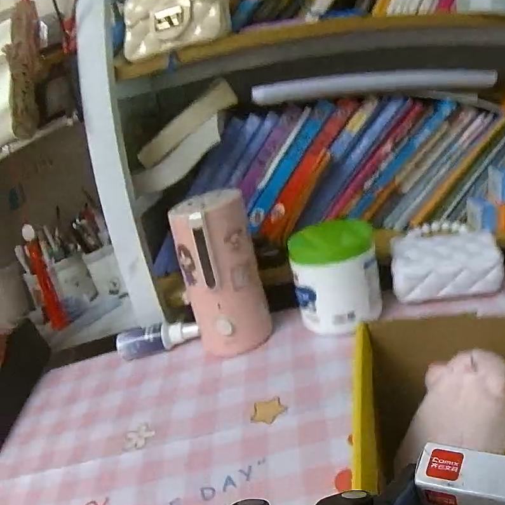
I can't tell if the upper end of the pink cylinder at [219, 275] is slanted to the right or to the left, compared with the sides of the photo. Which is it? Left.
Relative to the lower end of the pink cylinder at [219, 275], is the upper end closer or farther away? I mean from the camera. Closer.
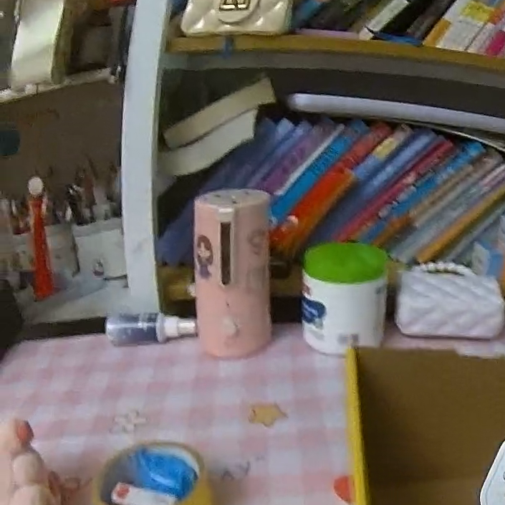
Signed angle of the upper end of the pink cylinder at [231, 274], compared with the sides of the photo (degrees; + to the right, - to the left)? -1
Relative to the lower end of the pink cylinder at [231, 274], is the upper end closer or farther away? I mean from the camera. Closer.
